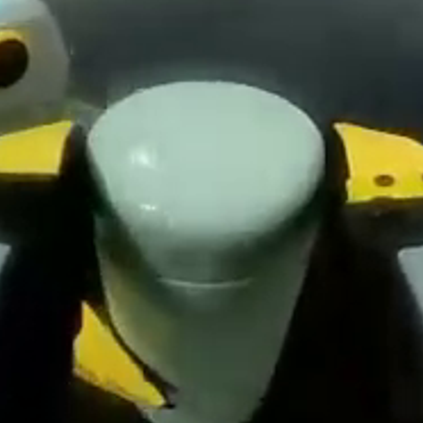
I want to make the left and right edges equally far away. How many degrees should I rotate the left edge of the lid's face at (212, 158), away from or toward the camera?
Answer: turn it away from the camera by 1 degree
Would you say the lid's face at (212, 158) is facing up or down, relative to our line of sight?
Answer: up
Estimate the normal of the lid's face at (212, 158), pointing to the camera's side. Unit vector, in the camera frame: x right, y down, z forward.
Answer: (0.01, -0.52, -0.85)
